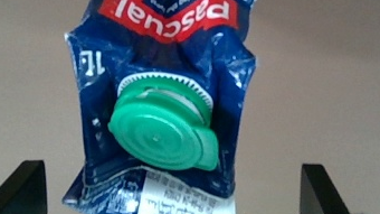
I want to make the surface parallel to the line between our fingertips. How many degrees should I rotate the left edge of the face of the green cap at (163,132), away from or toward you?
Turn it 15° toward me.

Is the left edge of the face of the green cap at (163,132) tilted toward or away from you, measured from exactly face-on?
Away.

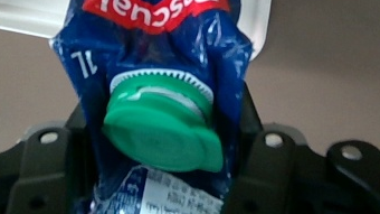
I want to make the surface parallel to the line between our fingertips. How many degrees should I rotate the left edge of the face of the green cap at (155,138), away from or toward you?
Turn it 9° toward me.

